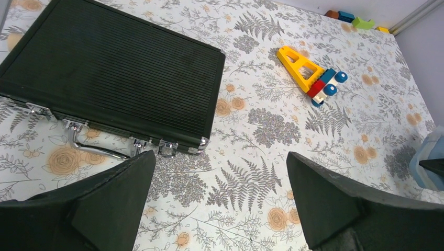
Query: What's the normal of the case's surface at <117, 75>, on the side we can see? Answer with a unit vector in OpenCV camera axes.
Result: x=0.33, y=-0.38, z=-0.86
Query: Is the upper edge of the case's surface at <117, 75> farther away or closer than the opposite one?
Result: Farther away
